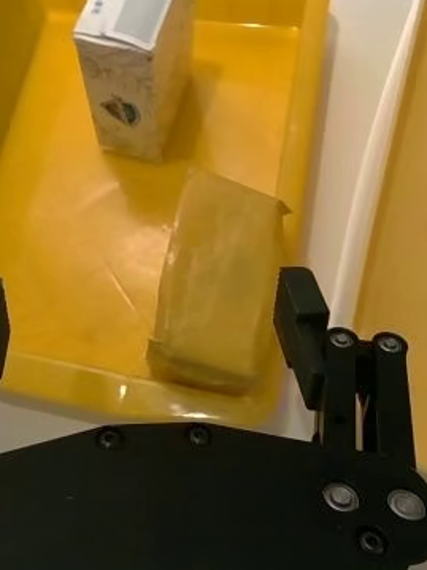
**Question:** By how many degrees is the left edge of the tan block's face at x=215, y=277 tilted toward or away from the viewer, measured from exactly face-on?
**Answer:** 4° toward

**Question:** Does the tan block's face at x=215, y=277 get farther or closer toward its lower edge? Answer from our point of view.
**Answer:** Closer

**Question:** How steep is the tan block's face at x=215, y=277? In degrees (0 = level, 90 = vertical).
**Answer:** 5°

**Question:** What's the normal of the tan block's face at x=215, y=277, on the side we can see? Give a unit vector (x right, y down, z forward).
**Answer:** (0.07, -0.25, -0.97)

